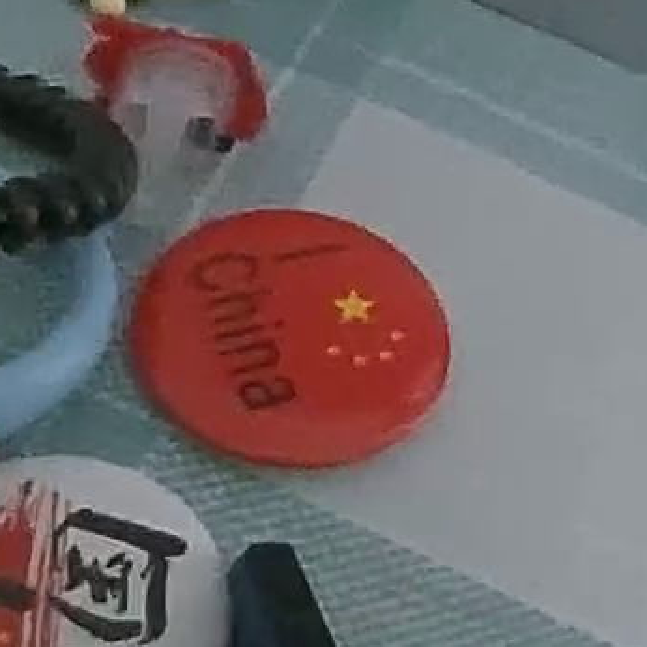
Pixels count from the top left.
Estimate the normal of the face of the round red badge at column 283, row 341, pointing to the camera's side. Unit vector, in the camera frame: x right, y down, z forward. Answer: x=0.14, y=-0.61, z=-0.78
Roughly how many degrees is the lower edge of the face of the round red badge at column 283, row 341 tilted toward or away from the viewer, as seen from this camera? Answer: Toward the viewer by 37 deg
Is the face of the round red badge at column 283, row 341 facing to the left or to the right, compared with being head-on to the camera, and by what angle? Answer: To the right by 8 deg
